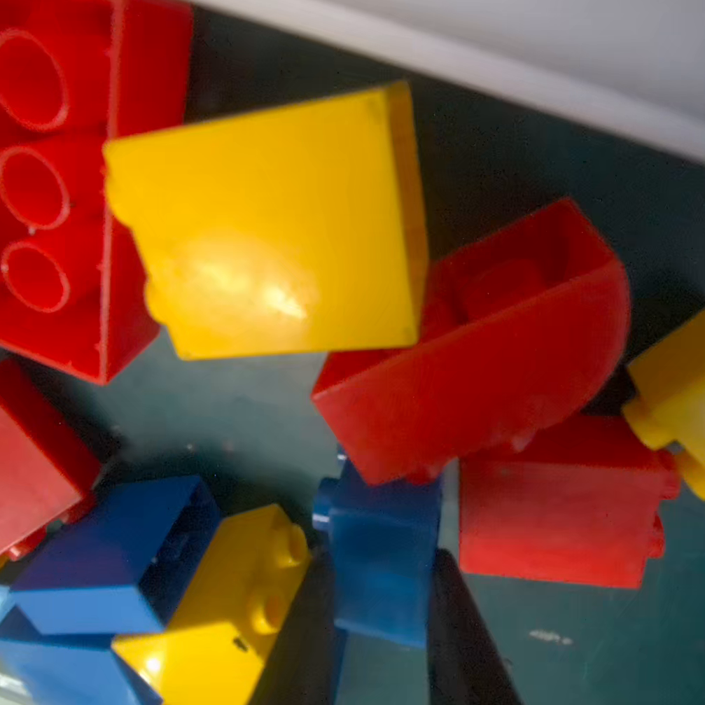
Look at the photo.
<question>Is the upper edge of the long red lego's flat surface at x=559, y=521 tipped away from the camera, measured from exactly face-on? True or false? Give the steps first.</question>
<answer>Normal (right, down, forward): x=-0.17, y=0.50, z=-0.85
Result: False</answer>
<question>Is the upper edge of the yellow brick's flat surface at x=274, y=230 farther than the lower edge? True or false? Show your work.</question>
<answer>Normal (right, down, forward): x=-0.19, y=0.47, z=-0.86
Result: False</answer>
